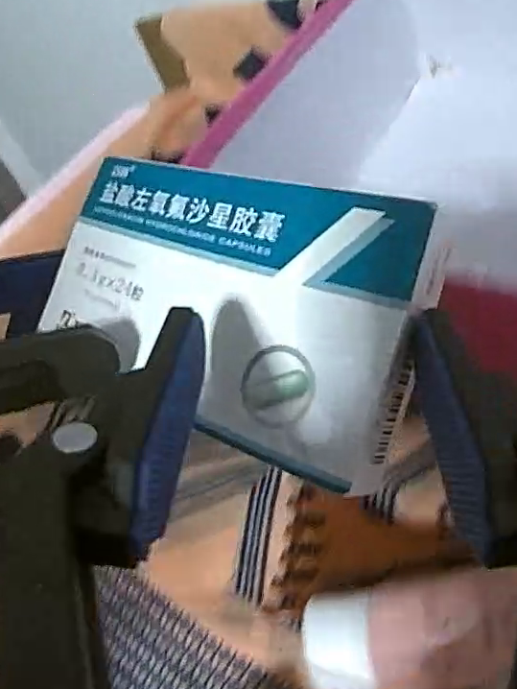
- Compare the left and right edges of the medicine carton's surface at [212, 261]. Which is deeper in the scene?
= Left
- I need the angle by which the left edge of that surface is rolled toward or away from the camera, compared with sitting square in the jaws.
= Away by 31°
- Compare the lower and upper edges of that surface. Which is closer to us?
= Lower
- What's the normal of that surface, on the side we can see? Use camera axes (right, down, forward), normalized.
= (-0.57, -0.17, -0.80)
